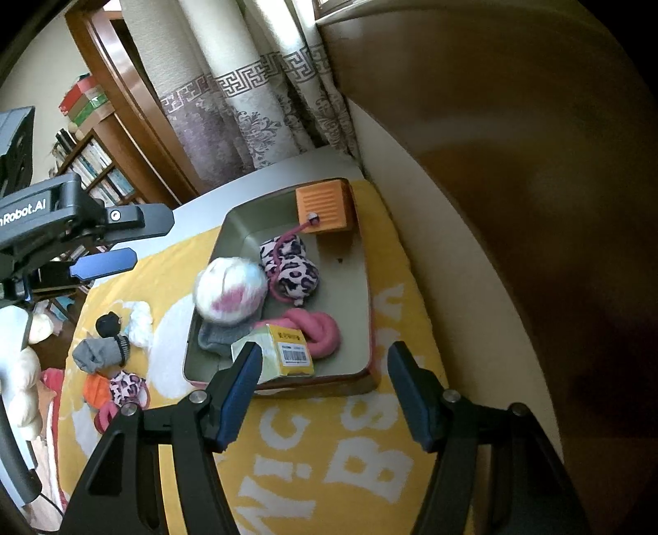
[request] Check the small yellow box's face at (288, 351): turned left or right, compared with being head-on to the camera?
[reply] right
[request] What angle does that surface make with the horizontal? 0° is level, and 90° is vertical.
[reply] 64°
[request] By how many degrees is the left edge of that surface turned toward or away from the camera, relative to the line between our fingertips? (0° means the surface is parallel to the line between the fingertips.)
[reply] toward by 45°
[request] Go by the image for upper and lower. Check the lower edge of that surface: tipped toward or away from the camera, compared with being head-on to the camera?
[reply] toward
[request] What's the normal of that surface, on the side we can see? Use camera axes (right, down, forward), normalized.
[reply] x=0.71, y=-0.62, z=-0.33
